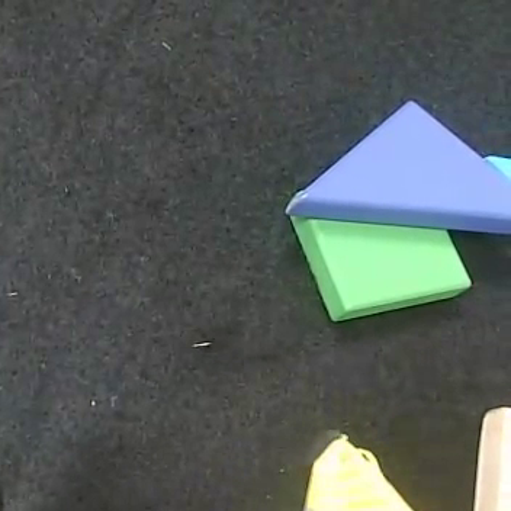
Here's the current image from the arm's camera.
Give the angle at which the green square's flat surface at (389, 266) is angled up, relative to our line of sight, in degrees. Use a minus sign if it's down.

24

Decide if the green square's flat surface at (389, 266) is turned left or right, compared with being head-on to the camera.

right

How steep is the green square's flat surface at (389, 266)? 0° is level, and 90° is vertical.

1 degree

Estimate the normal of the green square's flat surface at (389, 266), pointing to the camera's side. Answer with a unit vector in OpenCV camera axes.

x=0.32, y=-0.38, z=-0.87

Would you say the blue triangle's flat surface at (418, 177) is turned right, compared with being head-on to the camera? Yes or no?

yes

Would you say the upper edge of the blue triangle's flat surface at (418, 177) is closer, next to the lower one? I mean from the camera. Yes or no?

no

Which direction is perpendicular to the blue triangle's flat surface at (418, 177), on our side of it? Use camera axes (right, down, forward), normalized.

x=0.32, y=-0.40, z=-0.86

